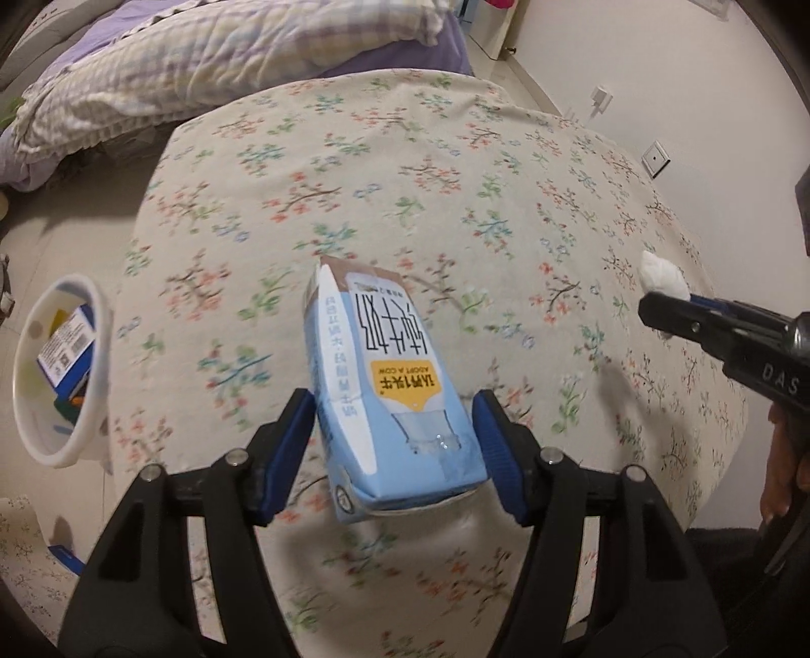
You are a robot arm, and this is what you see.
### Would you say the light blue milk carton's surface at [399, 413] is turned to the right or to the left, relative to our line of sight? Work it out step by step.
Normal (right, down, forward): x=0.32, y=-0.64, z=-0.70
Result: to the right

